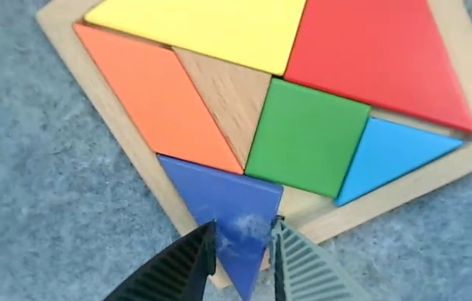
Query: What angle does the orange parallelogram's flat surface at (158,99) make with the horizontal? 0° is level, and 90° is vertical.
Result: 1 degree
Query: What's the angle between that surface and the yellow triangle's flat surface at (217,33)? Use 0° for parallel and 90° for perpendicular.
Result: 0 degrees
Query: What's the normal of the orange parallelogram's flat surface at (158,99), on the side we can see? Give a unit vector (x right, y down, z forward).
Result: [-0.05, 0.22, -0.97]
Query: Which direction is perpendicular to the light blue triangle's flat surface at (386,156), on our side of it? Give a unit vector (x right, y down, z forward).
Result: [-0.05, 0.23, -0.97]
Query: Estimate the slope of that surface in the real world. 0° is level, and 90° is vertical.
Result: 1 degree
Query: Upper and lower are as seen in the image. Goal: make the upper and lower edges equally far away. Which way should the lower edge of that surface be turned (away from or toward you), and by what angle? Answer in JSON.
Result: {"turn": "toward", "degrees": 15}
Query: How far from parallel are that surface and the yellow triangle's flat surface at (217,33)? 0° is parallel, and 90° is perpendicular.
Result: 1 degree
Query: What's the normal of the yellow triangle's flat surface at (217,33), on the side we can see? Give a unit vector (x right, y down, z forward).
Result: [-0.06, 0.22, -0.97]
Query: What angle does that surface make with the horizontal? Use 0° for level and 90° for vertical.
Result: 1 degree
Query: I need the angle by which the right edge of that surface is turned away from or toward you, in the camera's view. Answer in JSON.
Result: {"direction": "toward", "degrees": 6}
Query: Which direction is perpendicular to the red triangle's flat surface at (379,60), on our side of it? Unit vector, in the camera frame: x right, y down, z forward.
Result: [-0.04, 0.21, -0.98]
